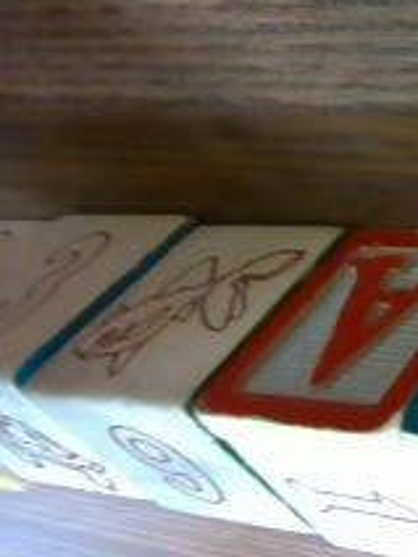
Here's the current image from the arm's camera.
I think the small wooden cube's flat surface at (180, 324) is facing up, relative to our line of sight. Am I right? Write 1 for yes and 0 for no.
1

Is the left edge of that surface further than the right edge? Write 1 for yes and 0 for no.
1

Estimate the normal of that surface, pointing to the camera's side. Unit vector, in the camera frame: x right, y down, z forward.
x=-0.58, y=-0.66, z=-0.48

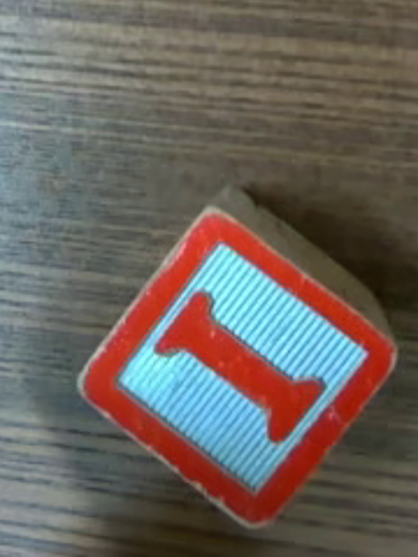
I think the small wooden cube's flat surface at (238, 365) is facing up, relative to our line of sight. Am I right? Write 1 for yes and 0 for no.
0

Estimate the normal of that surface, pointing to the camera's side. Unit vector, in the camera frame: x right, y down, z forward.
x=-0.12, y=0.20, z=-0.97

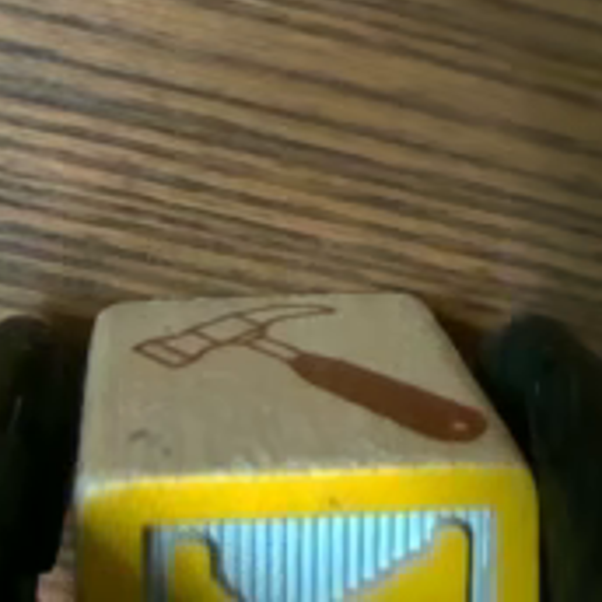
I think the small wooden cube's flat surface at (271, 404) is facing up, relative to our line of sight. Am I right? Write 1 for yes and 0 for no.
1

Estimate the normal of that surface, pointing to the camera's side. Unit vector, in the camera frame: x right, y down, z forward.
x=0.01, y=-0.93, z=-0.36

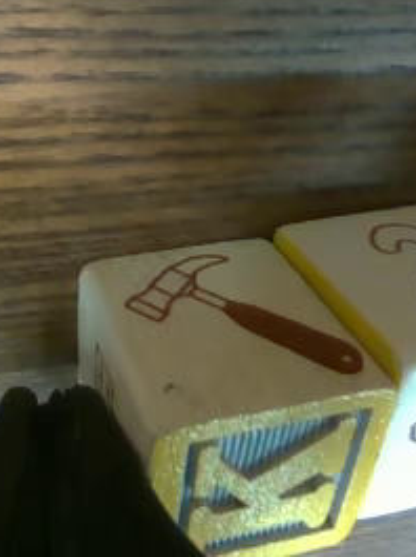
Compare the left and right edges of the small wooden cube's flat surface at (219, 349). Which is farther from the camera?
Right

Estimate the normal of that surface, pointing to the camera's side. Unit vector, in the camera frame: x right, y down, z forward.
x=0.15, y=-0.74, z=-0.65

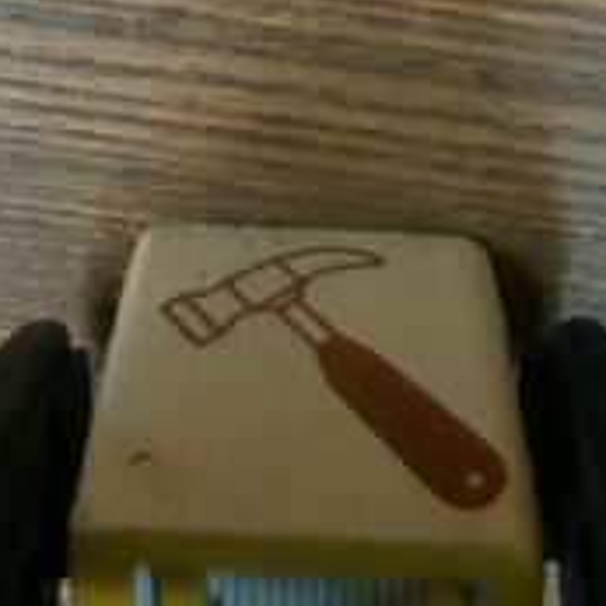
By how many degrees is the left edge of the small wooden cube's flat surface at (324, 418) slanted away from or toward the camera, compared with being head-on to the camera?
Toward by 2 degrees

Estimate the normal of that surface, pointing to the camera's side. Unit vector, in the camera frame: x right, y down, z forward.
x=0.02, y=-0.72, z=-0.69

